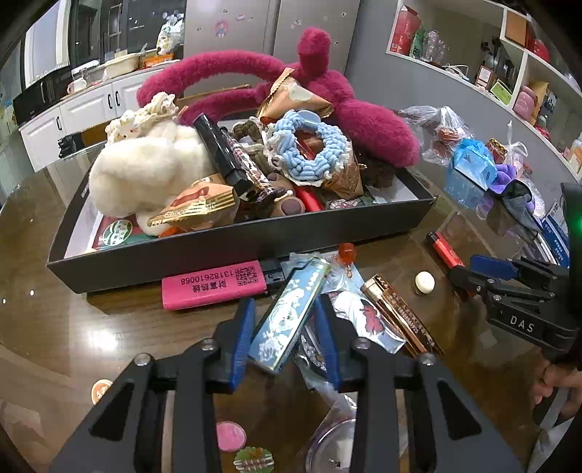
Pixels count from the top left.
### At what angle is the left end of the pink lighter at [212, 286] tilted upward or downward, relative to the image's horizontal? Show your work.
Ends: left [161, 298]; right [263, 273]
Result: 14 degrees down

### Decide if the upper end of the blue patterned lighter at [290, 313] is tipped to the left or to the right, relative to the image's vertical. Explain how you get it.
Ends: upper [319, 257]; lower [259, 367]
Result: right

